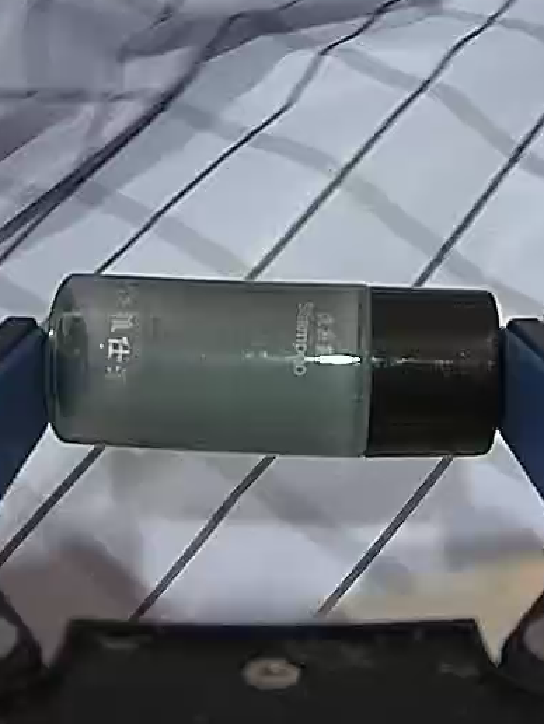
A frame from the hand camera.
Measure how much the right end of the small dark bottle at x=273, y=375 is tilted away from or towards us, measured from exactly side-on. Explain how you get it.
Ends: right x=500, y=383; left x=46, y=358
Axis, left to right (right, down, forward): [1.00, 0.05, -0.07]
Result: 4° towards
